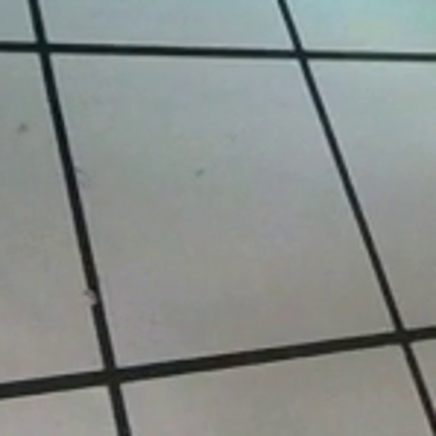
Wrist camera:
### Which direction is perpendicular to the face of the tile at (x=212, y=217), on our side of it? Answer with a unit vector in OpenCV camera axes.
x=0.46, y=-0.43, z=-0.78

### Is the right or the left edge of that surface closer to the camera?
left

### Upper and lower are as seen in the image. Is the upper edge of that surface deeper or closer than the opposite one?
deeper

